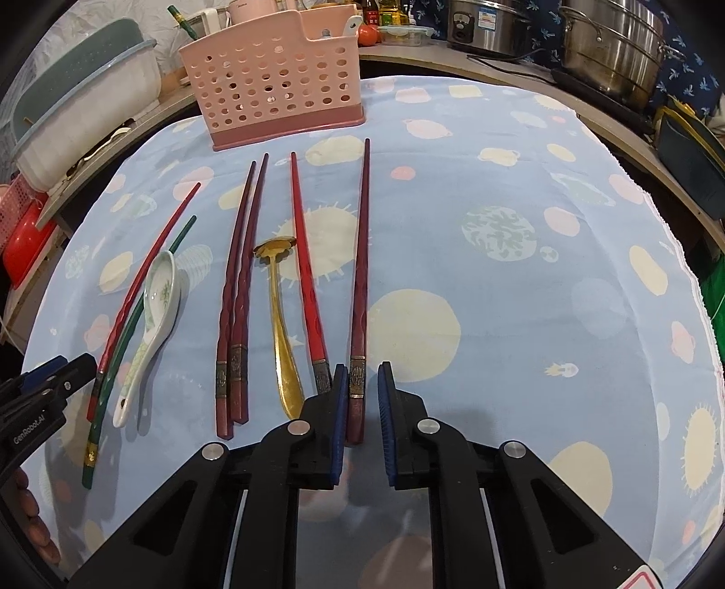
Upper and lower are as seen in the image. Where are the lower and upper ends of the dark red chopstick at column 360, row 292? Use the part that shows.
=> column 354, row 446 and column 367, row 138
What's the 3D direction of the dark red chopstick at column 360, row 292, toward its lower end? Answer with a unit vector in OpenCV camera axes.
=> [-0.03, 0.84, -0.53]
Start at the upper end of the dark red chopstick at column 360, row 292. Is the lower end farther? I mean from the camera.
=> No.
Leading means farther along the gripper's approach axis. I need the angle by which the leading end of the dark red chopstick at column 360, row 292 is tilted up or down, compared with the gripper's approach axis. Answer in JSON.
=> {"direction": "up", "degrees": 45}
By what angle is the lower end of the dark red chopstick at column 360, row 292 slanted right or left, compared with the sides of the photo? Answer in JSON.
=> {"direction": "left", "degrees": 2}
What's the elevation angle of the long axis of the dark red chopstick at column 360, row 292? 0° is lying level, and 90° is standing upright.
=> 1°.
